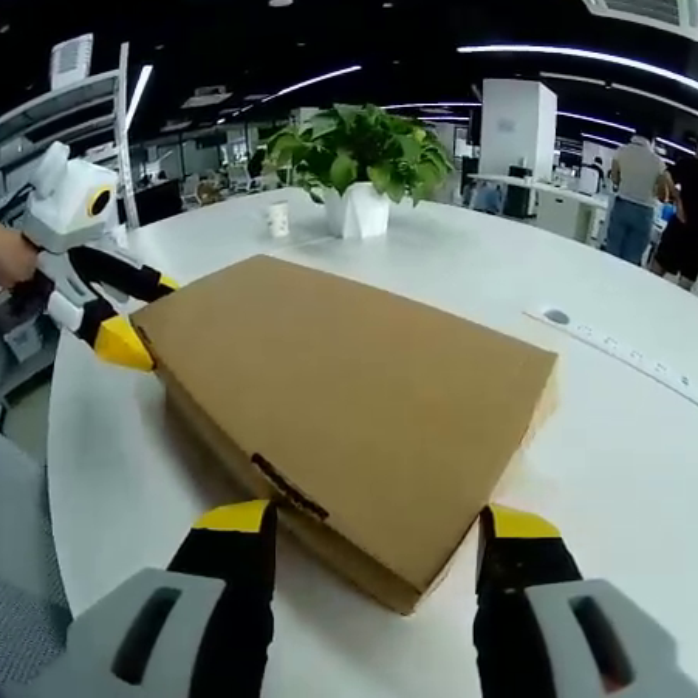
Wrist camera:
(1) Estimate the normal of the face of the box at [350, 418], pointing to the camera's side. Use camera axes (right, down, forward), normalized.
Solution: x=-0.06, y=-0.81, z=-0.58
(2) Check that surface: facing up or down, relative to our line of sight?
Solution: Up
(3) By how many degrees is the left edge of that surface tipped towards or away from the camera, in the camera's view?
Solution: 5° away
